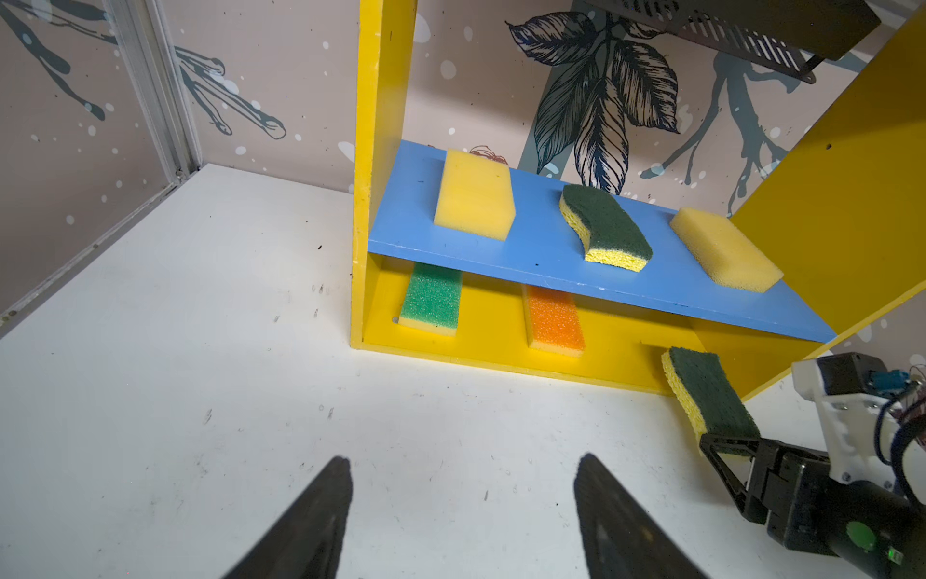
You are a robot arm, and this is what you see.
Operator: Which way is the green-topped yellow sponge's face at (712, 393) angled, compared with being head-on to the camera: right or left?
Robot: right
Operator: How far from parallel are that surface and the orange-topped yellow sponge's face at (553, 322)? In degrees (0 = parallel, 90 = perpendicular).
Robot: 3 degrees
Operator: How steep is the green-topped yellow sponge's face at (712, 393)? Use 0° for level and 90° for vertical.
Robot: 6 degrees
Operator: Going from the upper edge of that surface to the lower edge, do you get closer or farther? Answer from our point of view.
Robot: closer
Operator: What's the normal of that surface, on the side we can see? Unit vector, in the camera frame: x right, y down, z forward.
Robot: (0.20, -0.63, -0.75)
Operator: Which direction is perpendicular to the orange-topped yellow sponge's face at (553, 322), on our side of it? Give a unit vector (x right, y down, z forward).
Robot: (0.24, -0.65, -0.72)
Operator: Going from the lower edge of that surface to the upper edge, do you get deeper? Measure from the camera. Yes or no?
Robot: yes
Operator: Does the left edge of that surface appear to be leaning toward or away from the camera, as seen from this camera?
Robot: toward
